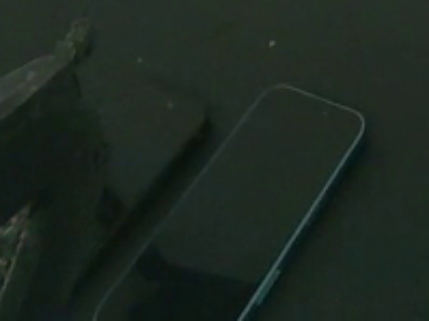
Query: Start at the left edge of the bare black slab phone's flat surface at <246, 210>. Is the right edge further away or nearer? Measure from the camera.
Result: nearer
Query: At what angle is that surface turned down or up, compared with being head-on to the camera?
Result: up by 33 deg
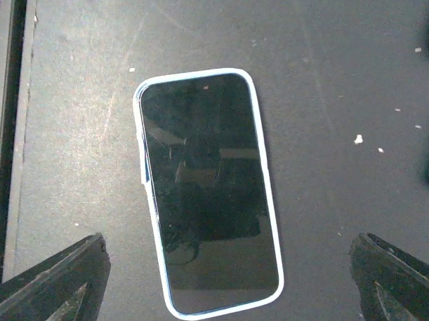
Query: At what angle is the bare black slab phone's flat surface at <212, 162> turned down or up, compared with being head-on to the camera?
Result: down by 1 deg
